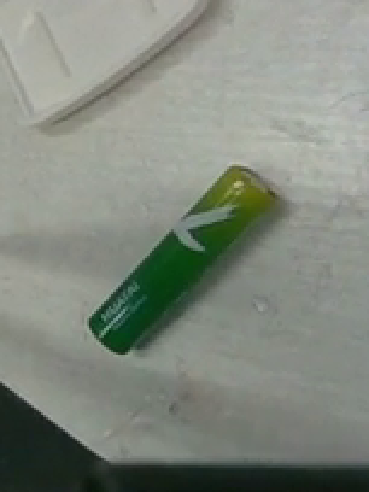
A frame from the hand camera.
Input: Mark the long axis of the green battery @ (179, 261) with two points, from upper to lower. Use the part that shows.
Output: (258, 175) and (103, 344)
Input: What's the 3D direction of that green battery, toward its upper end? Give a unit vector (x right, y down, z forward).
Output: (0.64, -0.72, -0.27)
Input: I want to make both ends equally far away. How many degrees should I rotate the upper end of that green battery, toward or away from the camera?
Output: turn it away from the camera by 17°
